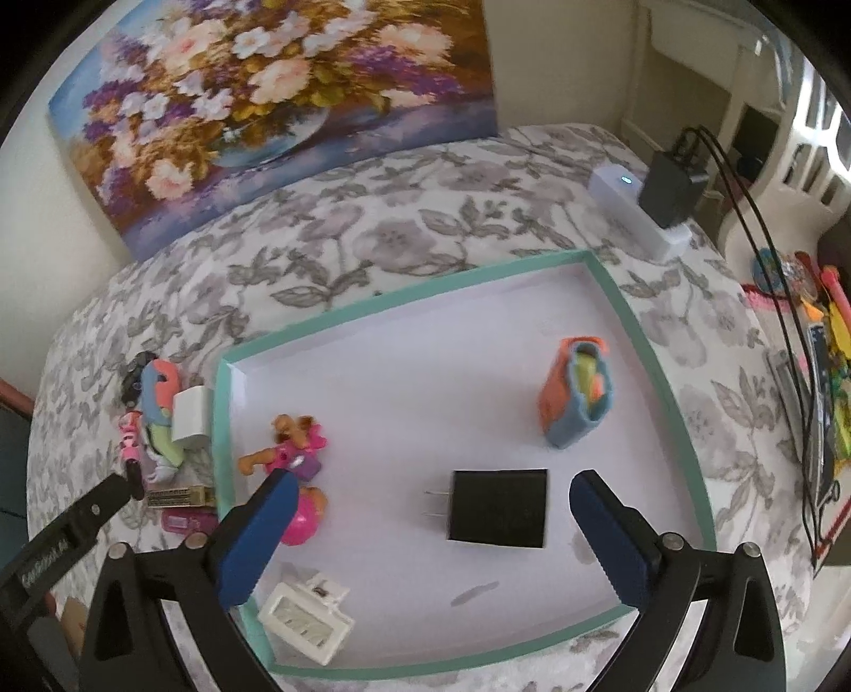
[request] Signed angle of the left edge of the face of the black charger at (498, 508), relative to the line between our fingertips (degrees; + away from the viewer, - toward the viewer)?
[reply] 13
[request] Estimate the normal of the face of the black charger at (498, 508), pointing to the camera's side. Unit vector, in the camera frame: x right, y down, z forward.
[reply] (-0.24, -0.46, -0.86)
